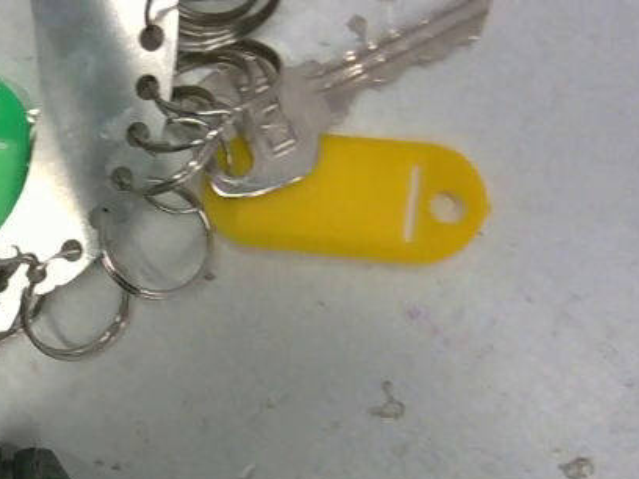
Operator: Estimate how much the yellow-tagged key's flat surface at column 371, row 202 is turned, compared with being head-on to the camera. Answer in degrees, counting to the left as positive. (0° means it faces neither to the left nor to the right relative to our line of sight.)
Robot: -16
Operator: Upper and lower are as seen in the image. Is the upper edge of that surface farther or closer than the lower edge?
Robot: farther
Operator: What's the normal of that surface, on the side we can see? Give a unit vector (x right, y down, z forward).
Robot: [0.21, -0.13, -0.97]
